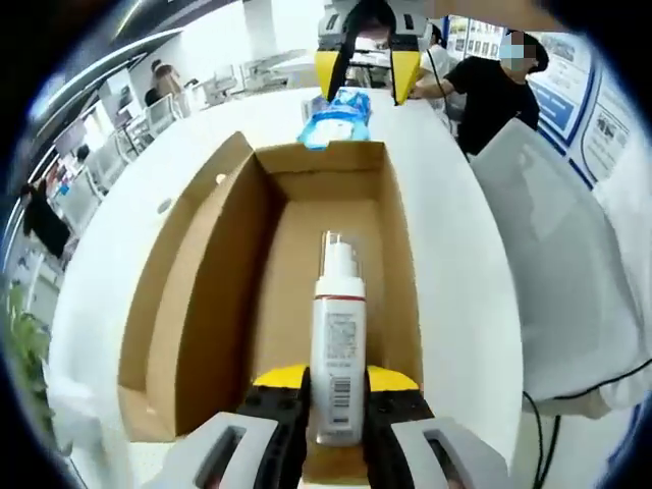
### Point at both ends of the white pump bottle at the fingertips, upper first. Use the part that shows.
x=341, y=233 and x=337, y=447

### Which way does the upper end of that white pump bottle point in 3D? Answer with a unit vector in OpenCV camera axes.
(0.04, -0.87, 0.49)

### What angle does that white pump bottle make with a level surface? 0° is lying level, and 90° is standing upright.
5 degrees.

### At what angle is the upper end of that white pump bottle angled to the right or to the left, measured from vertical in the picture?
1 degree to the right.

